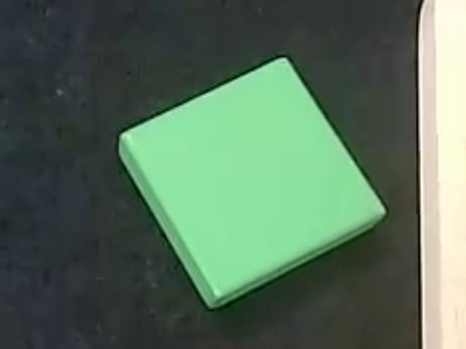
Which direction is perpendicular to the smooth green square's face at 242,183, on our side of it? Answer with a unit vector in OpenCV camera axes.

[0.19, -0.37, -0.91]

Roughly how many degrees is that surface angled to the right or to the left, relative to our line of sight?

to the right by 12°

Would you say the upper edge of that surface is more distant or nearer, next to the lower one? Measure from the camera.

more distant

